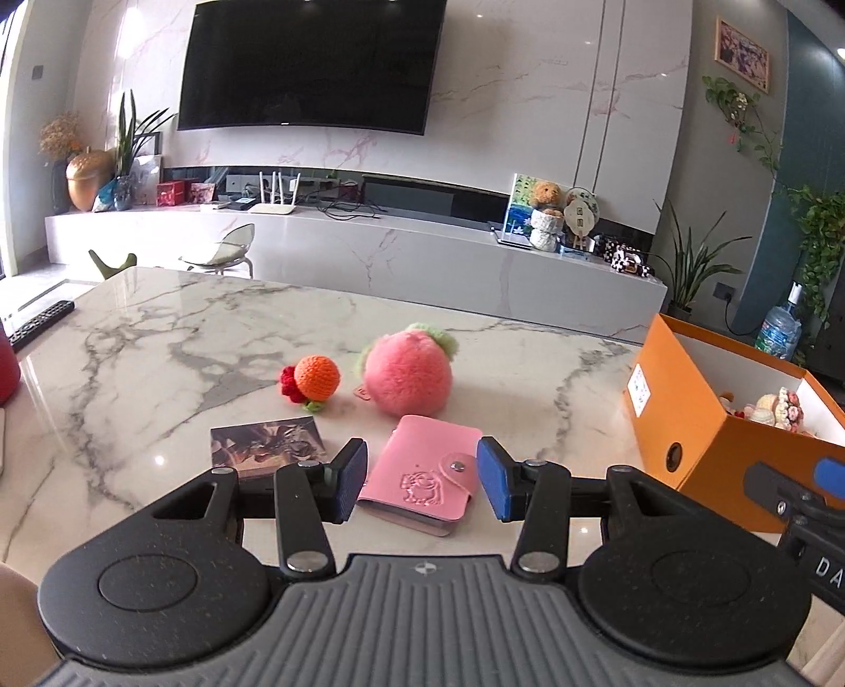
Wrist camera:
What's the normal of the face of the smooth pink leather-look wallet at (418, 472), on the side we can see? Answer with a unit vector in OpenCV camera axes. (0.09, -0.88, -0.47)
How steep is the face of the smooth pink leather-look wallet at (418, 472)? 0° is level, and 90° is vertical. 3°
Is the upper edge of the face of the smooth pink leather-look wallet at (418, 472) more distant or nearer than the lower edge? more distant
